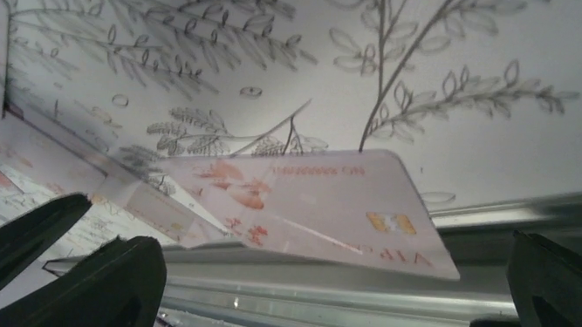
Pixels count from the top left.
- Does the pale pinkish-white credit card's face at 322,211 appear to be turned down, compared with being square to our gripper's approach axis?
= yep
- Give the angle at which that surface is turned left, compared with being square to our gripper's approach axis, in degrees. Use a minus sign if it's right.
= 21
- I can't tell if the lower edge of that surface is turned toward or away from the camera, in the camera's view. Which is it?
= away from the camera
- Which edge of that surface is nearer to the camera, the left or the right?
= the right edge
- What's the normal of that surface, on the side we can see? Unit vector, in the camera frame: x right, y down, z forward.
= (-0.41, 0.77, -0.49)
